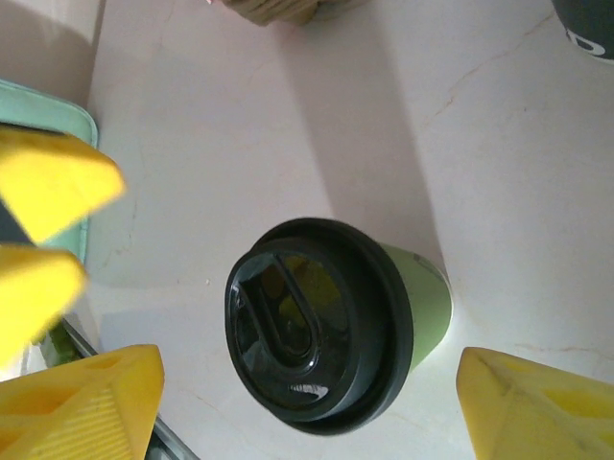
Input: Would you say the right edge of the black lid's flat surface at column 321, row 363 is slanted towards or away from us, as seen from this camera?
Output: towards
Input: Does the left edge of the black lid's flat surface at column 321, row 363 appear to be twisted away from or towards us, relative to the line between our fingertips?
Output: away
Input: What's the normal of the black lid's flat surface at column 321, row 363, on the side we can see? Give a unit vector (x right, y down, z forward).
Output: x=-0.60, y=-0.05, z=-0.79
